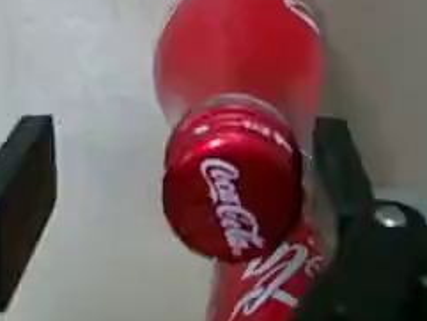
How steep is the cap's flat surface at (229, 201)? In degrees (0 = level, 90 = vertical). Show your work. Normal (right, down, forward): x=-0.04, y=0.50, z=-0.87
Up: x=-0.06, y=0.45, z=-0.89
Result: 3 degrees.
